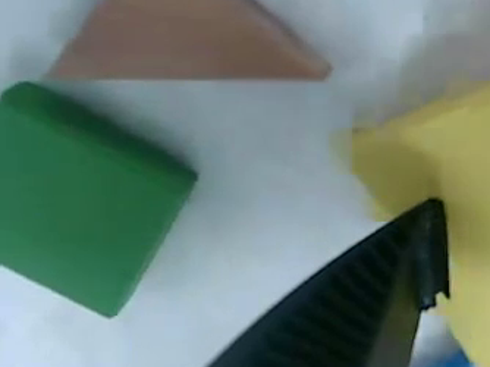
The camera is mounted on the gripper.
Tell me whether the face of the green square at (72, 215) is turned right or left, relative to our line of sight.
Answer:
Left.
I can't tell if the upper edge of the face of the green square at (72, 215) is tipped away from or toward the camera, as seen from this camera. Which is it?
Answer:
Toward.
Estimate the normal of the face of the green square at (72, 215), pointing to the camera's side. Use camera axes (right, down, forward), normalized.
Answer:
(-0.30, 0.56, -0.77)
